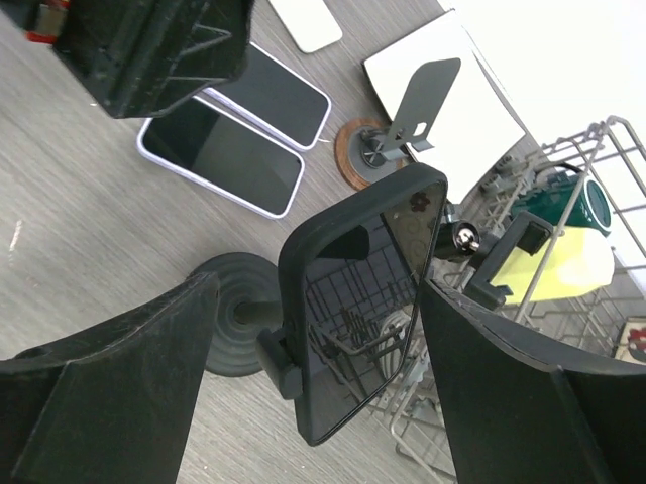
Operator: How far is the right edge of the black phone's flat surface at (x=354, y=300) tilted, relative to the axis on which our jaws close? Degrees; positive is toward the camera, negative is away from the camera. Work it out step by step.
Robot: Normal (right, down, forward): [0.63, 0.51, -0.58]
Line between the fingertips: [1.00, 0.01, 0.00]
Result: -40
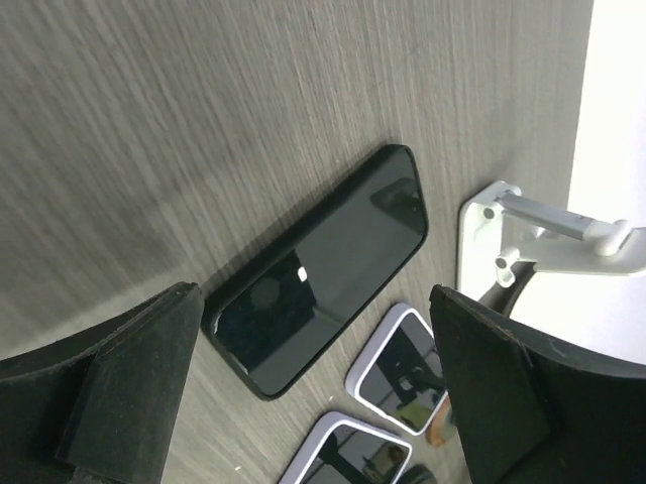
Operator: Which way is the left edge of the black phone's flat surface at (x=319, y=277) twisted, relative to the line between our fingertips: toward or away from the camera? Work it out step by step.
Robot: Normal (right, down, forward): [0.67, 0.29, -0.68]
Line between the fingertips: [1.00, 0.00, 0.01]
Result: Toward
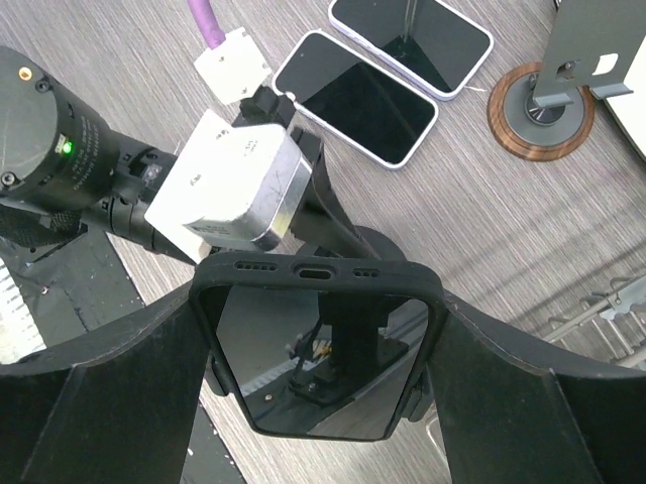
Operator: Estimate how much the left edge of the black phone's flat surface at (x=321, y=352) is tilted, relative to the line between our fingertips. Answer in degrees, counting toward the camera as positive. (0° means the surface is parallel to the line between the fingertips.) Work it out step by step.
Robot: Normal (right, down, forward): [-0.05, 0.66, -0.75]
Line between the fingertips: [1.00, 0.01, 0.00]
Result: -3
